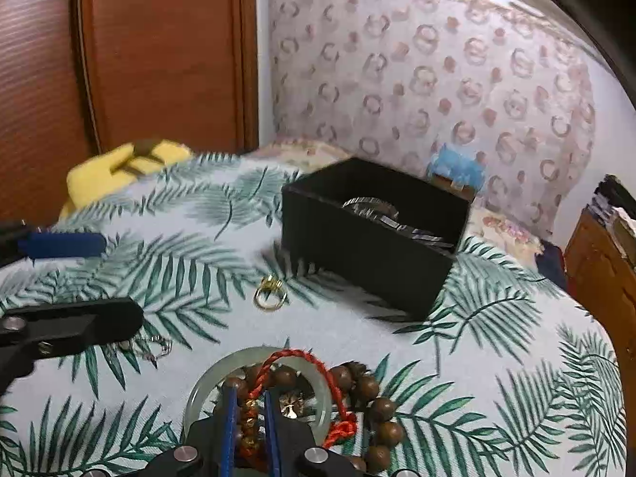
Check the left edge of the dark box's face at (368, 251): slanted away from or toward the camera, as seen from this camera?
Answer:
Away from the camera.
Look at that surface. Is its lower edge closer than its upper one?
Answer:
No.
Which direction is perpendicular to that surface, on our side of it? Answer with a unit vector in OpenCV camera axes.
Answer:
[-0.53, 0.43, -0.73]
